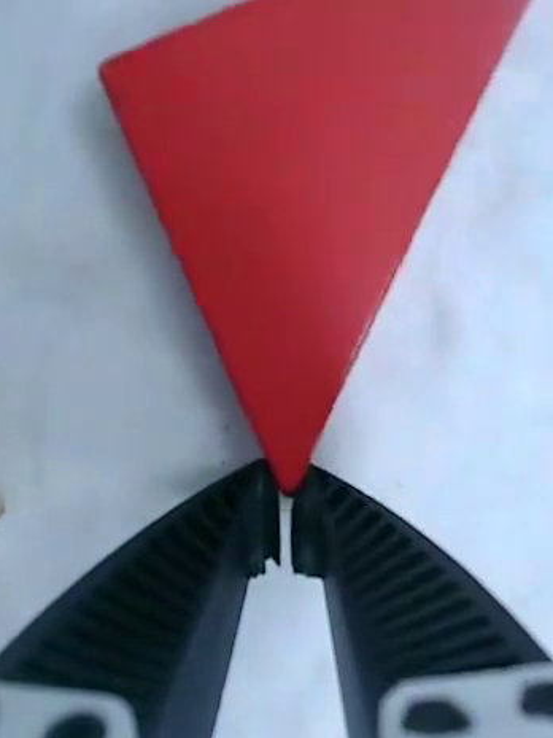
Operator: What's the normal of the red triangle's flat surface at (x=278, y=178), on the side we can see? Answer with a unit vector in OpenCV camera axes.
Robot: x=0.00, y=0.26, z=-0.96
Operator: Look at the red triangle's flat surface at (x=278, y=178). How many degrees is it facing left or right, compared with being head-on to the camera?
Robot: 0°
